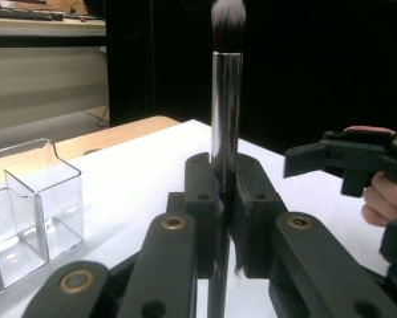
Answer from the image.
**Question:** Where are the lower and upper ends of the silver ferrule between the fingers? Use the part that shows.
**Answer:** (222, 191) and (229, 52)

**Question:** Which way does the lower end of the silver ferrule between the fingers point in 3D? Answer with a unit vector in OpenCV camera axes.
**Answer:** (-0.02, 0.94, 0.33)

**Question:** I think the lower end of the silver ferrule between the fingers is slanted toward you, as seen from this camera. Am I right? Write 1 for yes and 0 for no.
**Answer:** 0

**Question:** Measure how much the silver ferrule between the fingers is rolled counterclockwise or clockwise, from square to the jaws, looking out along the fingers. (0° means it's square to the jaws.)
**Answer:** CW by 1 deg

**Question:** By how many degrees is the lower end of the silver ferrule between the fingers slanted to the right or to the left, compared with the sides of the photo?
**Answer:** left by 3 deg

